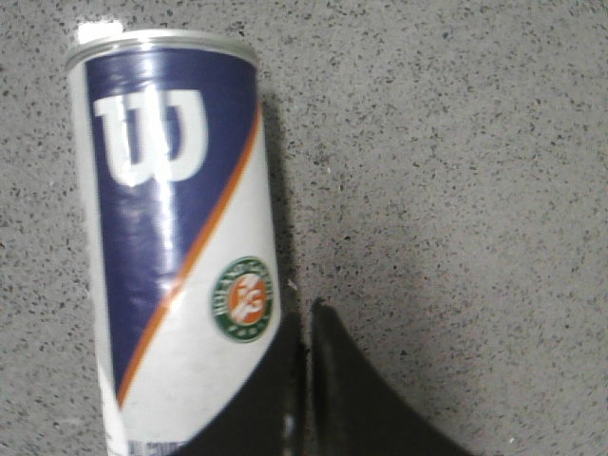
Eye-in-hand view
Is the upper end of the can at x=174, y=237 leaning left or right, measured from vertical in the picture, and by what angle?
left by 4°

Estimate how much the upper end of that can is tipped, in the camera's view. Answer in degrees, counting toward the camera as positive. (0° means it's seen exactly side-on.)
5

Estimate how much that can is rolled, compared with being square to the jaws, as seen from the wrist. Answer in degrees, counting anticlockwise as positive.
2

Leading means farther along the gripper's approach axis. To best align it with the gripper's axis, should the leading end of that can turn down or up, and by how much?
turn it down by 73°

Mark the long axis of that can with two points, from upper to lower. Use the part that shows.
x=158, y=29 and x=190, y=451

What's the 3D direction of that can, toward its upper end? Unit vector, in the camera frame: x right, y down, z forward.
(-0.06, -1.00, -0.08)

